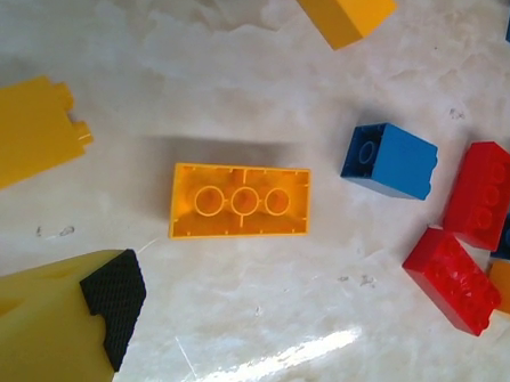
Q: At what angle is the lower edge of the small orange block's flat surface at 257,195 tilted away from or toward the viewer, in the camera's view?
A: Away from the viewer by 3 degrees
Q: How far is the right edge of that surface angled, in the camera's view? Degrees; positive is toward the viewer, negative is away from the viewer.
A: -20
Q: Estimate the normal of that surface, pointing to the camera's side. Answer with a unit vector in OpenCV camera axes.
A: x=0.34, y=0.04, z=-0.94
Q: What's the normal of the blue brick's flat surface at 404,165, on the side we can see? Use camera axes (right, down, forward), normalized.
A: x=0.34, y=0.07, z=-0.94
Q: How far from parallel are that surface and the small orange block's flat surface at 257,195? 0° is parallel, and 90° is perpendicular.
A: 2 degrees
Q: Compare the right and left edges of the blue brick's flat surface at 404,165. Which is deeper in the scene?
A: The right edge
